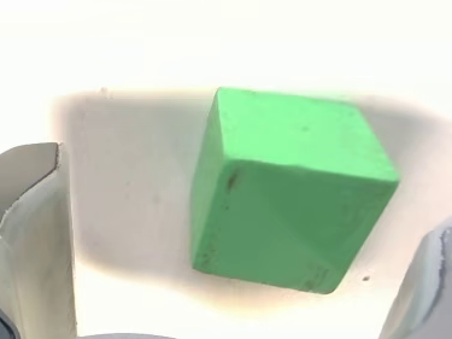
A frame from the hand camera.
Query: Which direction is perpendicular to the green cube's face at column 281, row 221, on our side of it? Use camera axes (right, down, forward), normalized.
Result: x=0.06, y=0.54, z=-0.84
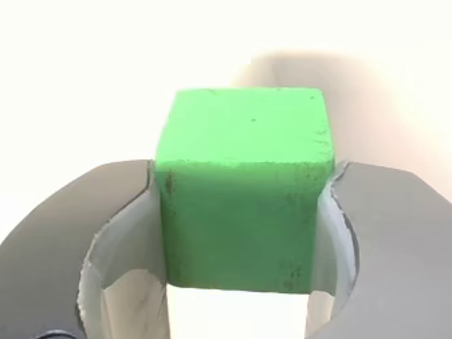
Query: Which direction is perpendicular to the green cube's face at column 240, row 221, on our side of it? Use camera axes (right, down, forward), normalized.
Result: x=-0.06, y=0.41, z=-0.91
